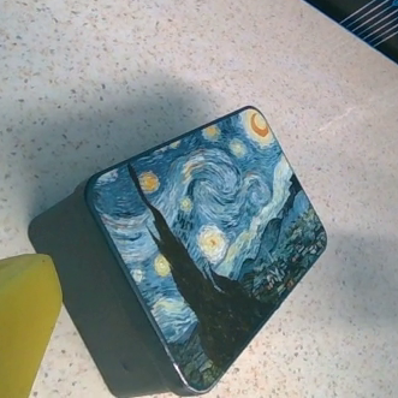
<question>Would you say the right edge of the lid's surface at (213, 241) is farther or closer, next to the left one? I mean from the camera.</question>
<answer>Farther.</answer>
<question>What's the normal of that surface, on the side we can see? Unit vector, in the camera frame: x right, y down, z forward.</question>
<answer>(0.62, -0.29, -0.73)</answer>
